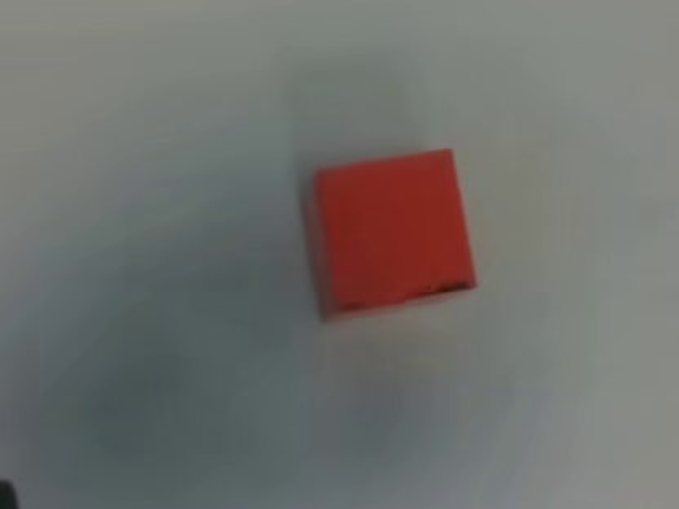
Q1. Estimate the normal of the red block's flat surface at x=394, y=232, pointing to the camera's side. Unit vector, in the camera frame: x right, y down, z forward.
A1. (0.05, -0.20, -0.98)

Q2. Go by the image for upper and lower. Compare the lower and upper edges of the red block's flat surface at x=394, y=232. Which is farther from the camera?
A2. upper

